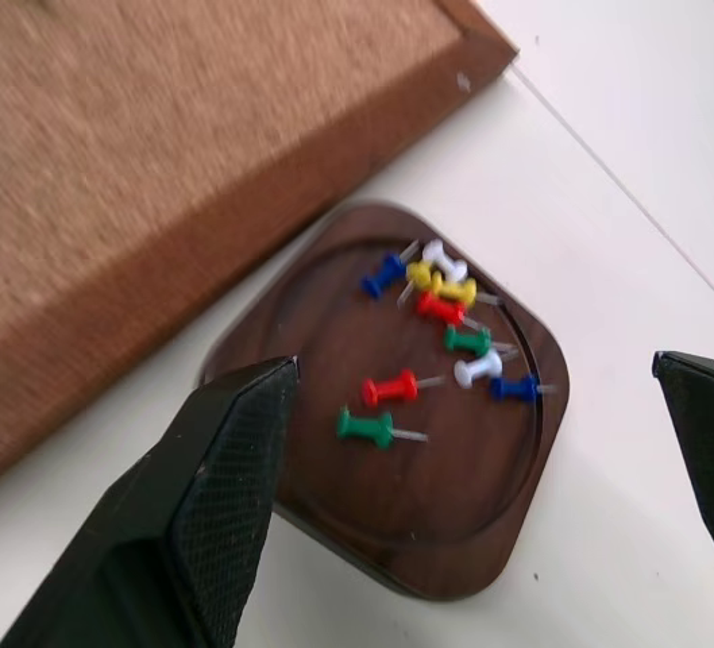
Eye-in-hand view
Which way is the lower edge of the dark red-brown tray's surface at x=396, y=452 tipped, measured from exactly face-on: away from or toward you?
toward

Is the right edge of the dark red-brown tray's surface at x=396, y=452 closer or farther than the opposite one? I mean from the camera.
farther

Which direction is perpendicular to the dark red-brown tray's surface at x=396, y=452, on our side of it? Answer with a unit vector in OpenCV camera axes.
(0.43, -0.33, -0.84)

